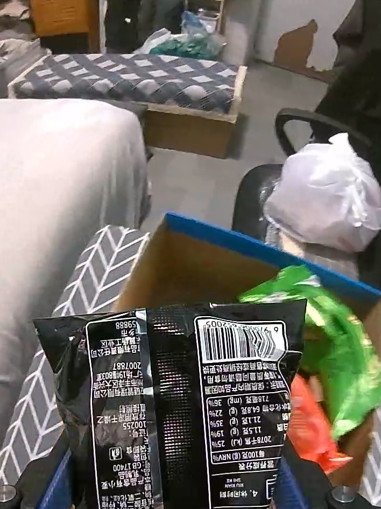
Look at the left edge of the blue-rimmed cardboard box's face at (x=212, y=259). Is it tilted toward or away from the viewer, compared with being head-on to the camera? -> Away from the viewer.
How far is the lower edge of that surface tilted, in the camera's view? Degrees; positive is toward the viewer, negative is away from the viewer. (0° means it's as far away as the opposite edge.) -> -51
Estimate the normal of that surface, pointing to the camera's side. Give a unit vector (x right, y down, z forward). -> (-0.31, 0.73, -0.60)
